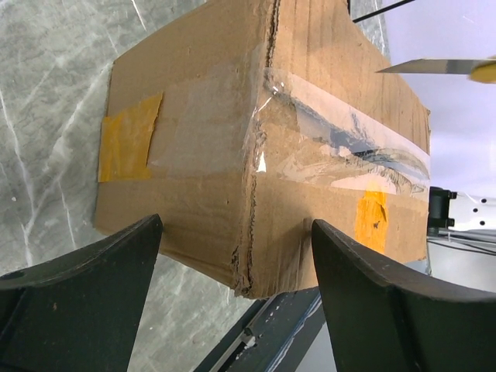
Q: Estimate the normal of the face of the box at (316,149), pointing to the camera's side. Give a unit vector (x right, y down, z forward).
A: [0.70, 0.04, -0.71]
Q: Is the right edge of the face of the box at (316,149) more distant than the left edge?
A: yes
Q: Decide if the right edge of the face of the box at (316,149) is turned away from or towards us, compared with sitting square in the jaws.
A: away
